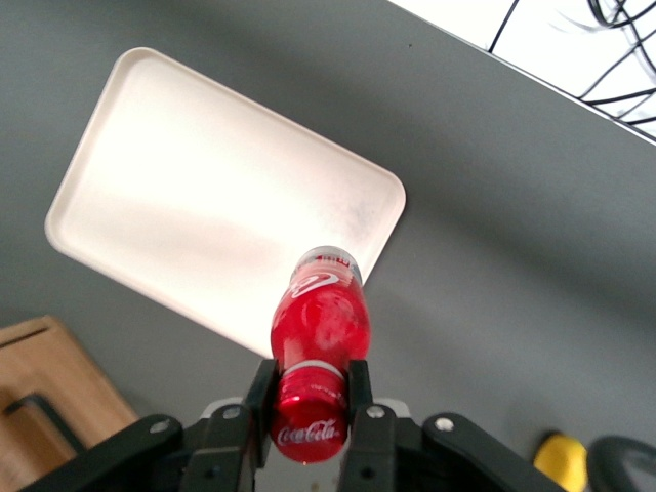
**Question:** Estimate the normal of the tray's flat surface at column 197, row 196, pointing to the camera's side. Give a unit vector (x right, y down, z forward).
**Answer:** x=-0.03, y=0.08, z=-1.00

